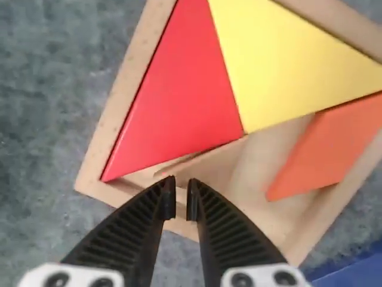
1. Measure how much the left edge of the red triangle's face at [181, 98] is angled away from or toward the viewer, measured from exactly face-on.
2 degrees away
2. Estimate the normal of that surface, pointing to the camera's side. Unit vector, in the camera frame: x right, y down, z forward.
(0.00, 0.26, -0.97)
